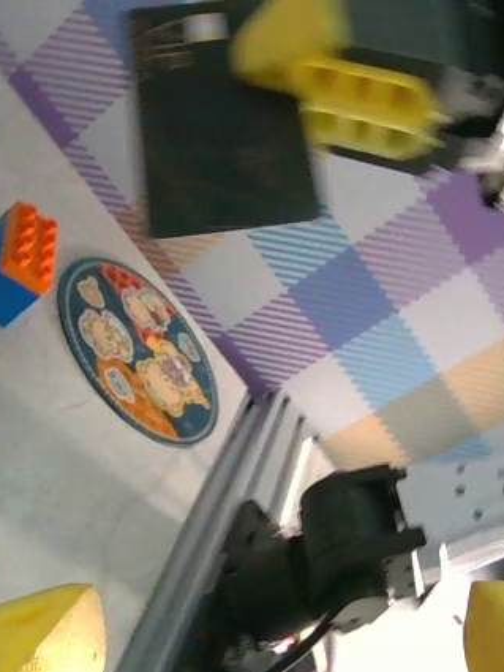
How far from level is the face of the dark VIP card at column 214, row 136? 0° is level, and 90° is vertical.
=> 60 degrees
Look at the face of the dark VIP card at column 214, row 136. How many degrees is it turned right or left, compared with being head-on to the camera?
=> 4 degrees left
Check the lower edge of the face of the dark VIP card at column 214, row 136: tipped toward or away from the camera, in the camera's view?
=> toward
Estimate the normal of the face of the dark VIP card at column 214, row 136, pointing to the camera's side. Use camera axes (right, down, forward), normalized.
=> (0.00, -0.30, -0.95)
